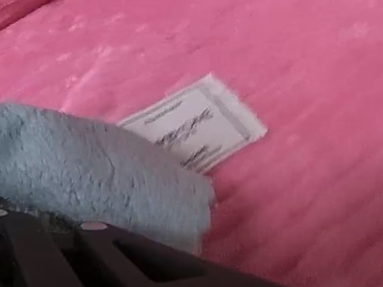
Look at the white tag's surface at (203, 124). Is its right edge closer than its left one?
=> yes
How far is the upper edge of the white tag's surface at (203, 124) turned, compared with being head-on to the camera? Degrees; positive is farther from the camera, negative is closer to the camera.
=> 46
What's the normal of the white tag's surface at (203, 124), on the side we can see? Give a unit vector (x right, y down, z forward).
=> [-0.24, -0.67, -0.70]
